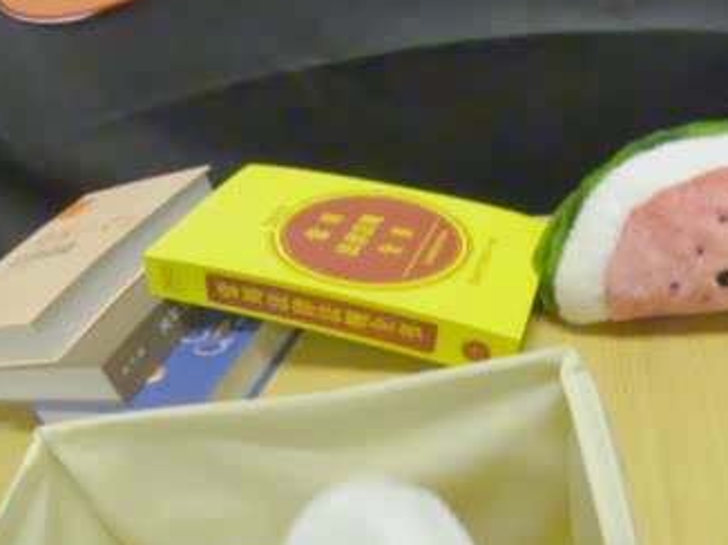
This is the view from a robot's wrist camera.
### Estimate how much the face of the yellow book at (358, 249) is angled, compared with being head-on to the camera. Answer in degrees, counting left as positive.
-4

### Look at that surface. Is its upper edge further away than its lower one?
Yes

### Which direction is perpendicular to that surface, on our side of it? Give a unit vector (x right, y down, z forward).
(0.05, -0.80, -0.60)

